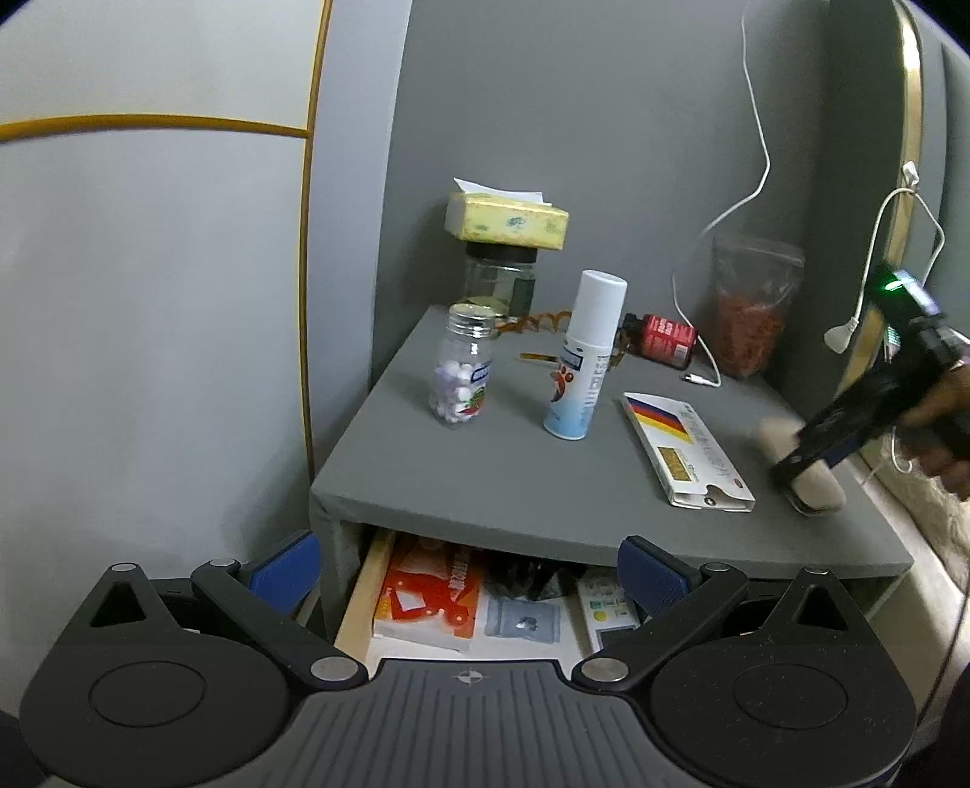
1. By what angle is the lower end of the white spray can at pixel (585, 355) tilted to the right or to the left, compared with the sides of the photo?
14 degrees left
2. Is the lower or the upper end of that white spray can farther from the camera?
lower
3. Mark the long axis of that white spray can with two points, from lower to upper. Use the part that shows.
(563, 438) and (605, 272)
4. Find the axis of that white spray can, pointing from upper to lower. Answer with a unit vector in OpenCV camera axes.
[-0.16, 0.90, 0.40]
